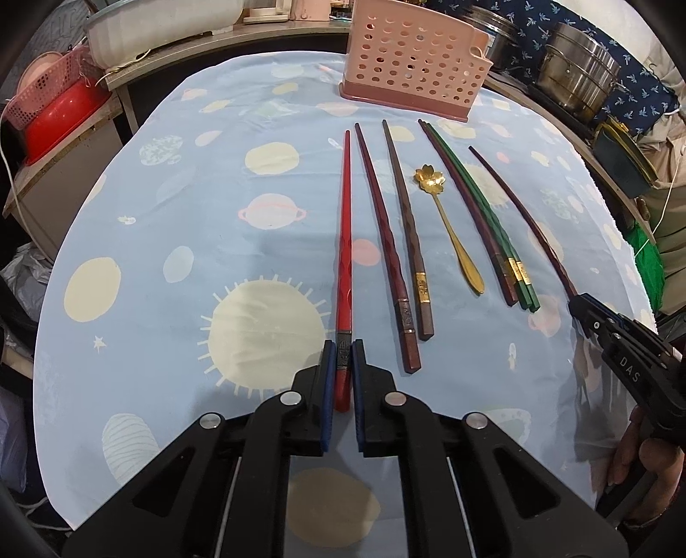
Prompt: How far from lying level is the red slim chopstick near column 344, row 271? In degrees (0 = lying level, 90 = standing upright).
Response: 1 deg

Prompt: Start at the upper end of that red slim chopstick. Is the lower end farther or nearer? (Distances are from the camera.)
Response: nearer

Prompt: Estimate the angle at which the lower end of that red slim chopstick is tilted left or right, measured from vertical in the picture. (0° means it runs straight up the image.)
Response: 1 deg left

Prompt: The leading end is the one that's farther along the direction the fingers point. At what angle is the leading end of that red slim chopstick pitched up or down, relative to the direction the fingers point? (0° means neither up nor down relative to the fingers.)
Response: 44 deg up

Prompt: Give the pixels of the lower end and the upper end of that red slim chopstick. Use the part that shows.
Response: column 341, row 412 and column 347, row 130

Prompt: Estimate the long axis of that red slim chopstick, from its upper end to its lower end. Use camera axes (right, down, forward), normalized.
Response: (-0.02, 0.86, -0.51)

